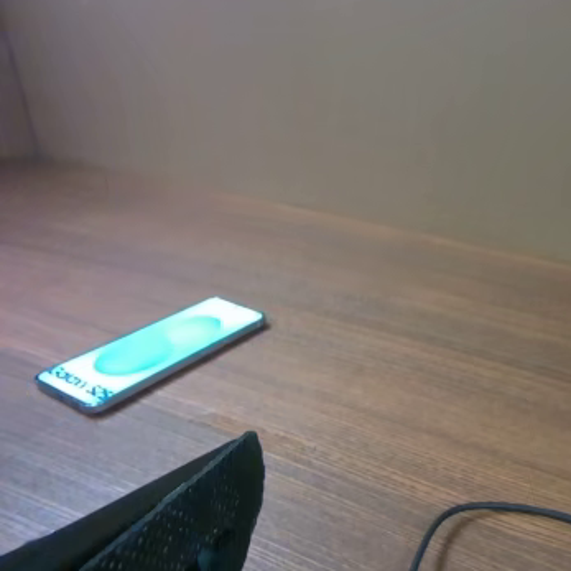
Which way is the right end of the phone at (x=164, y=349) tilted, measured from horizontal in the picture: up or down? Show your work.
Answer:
Ends: right (x=256, y=302); left (x=51, y=405)
Result: up
